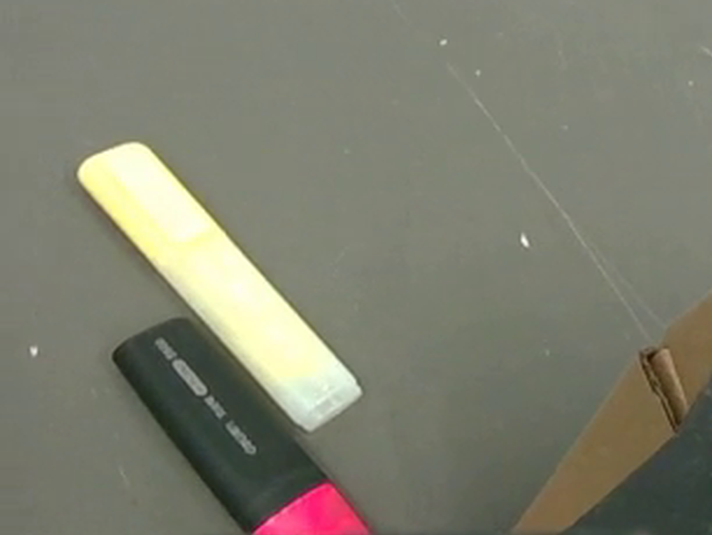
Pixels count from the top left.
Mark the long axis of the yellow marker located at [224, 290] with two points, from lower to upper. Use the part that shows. [335, 415] and [102, 151]
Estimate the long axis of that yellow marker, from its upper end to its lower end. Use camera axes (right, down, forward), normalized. (0.61, 0.75, -0.25)
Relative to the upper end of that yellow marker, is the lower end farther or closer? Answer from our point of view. Closer
